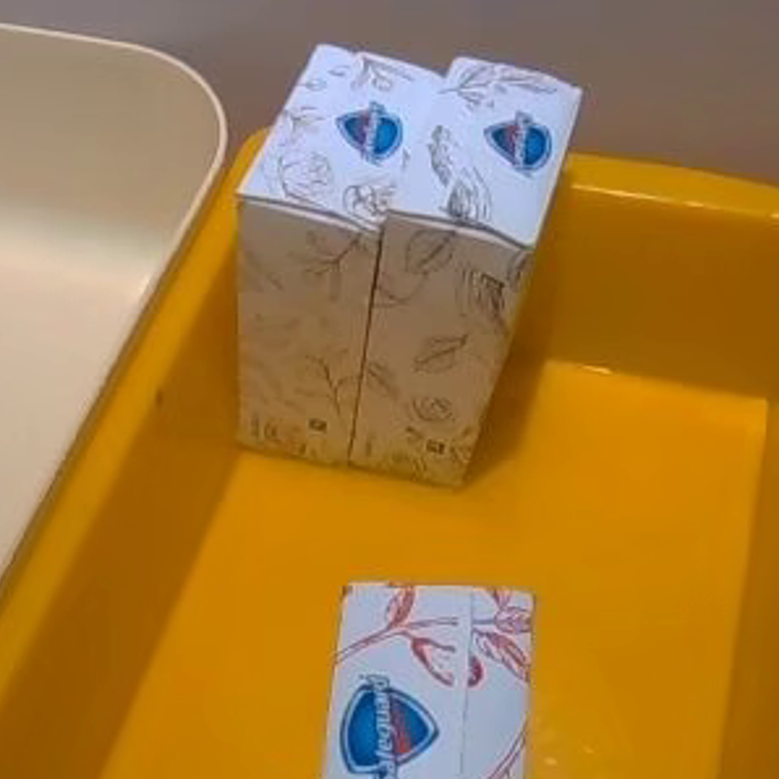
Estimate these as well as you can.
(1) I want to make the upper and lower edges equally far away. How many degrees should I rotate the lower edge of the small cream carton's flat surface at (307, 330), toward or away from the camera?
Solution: turn it 47° toward the camera
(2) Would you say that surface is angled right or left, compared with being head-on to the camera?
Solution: left
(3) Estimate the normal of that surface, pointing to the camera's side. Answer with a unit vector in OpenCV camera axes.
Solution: (-0.25, 0.73, -0.64)
